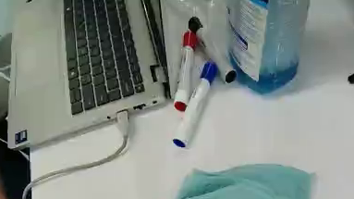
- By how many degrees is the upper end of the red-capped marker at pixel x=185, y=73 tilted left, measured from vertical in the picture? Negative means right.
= -7
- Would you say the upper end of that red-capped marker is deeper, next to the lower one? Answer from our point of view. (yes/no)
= yes
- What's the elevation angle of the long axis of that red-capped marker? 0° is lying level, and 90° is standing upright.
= 0°
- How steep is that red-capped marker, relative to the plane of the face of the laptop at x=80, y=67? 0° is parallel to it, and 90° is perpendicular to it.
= 1°
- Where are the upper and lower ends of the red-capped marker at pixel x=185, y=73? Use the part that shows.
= x=190, y=31 and x=181, y=111
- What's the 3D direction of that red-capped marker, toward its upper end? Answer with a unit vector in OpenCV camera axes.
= x=0.13, y=-0.71, z=0.69
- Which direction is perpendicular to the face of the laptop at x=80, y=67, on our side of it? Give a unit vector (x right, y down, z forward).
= x=-0.25, y=-0.69, z=-0.68
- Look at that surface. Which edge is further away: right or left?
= the left edge
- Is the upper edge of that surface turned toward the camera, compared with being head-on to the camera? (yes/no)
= no
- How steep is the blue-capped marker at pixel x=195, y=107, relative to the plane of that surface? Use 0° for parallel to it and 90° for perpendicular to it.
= 1°
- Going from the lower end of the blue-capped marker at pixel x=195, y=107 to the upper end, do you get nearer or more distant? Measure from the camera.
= more distant
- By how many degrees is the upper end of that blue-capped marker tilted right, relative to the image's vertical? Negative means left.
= 23
